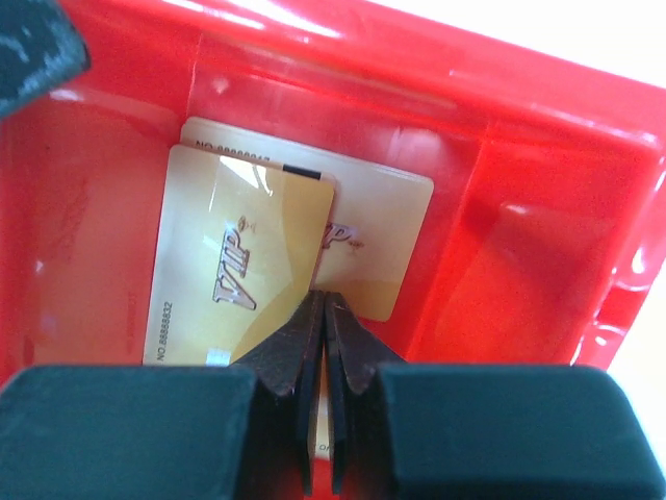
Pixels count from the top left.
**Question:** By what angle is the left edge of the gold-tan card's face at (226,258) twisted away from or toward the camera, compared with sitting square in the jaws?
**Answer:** 2 degrees toward

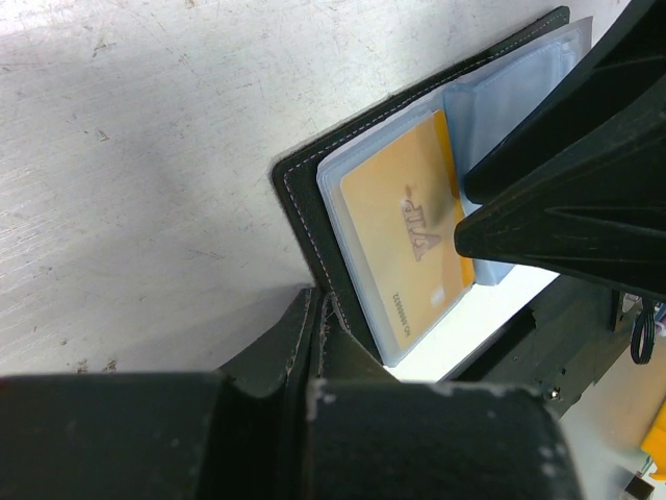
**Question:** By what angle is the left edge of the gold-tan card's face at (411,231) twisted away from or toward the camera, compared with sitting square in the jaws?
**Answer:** 35 degrees toward

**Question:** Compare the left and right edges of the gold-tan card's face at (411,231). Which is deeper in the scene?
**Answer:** Right

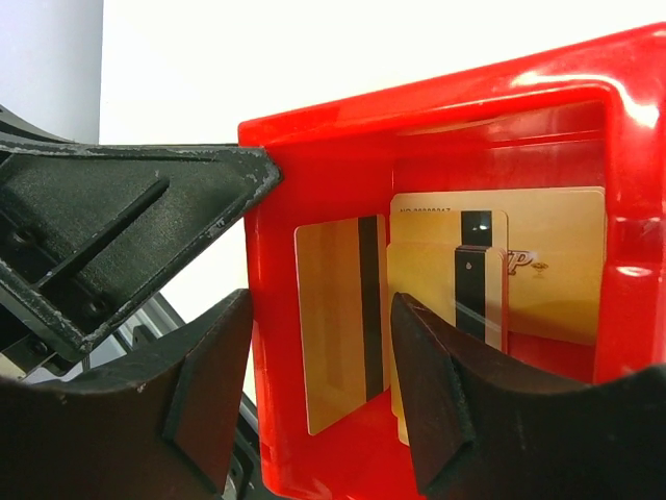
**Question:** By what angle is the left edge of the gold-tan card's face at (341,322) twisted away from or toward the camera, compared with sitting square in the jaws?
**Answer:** 48 degrees toward

